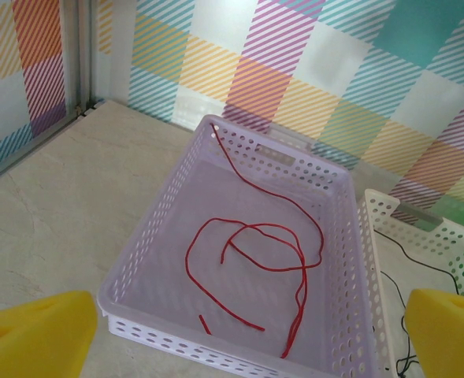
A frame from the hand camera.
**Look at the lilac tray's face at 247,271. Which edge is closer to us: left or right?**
left

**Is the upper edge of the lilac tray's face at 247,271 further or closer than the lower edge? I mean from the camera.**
further

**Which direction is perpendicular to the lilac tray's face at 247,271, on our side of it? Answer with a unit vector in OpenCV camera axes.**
(0.29, -0.69, -0.67)

